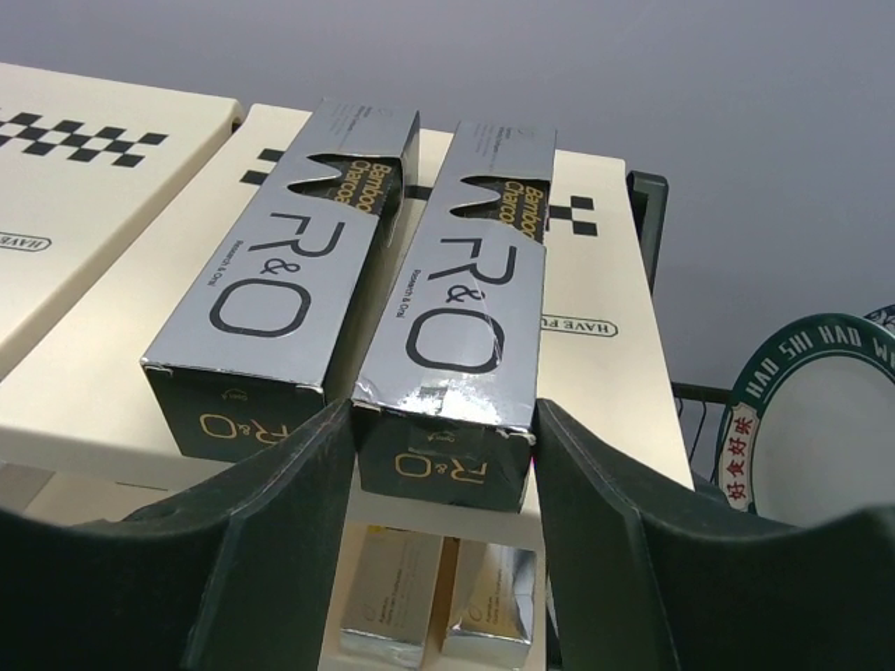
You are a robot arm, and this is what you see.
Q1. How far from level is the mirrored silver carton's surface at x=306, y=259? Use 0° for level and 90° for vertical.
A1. 0 degrees

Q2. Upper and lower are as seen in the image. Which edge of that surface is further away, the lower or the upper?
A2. upper

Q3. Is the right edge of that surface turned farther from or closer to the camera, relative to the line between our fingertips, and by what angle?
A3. 6 degrees farther

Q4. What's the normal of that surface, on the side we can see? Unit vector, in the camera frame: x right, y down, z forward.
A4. [0.10, -0.71, -0.70]

